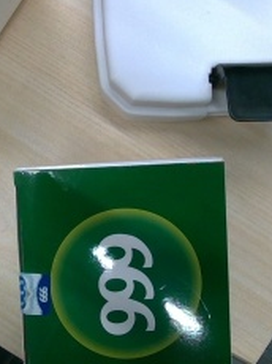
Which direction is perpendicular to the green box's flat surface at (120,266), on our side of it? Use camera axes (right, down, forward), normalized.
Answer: [0.06, 0.06, -1.00]
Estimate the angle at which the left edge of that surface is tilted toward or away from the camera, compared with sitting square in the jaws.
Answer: 0 degrees
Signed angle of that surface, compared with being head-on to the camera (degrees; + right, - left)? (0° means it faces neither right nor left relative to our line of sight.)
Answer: 1
